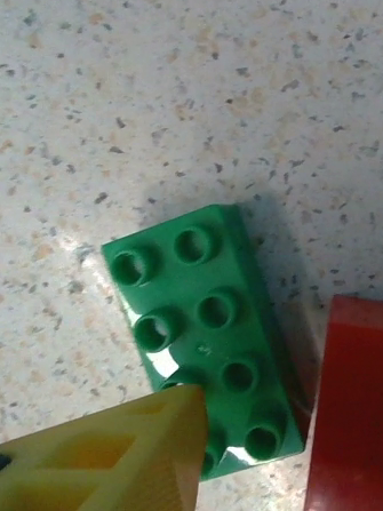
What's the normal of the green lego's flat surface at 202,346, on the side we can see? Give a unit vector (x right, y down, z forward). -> x=-0.33, y=0.08, z=-0.94
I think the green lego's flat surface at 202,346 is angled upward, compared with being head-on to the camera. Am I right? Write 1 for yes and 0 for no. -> 0
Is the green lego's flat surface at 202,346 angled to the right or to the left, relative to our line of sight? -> Left
